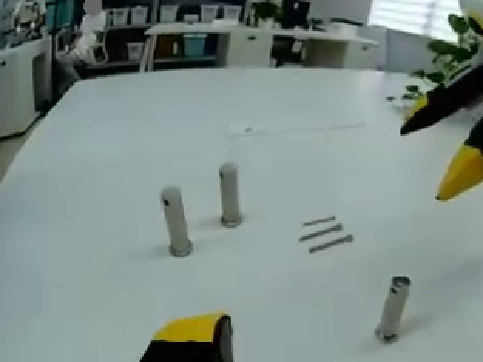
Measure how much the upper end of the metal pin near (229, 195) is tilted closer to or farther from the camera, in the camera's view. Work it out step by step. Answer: Ends: upper (227, 163); lower (231, 227)
Axis, lower to upper (right, down, forward): x=-0.02, y=-0.88, z=-0.48
Result: 31° closer
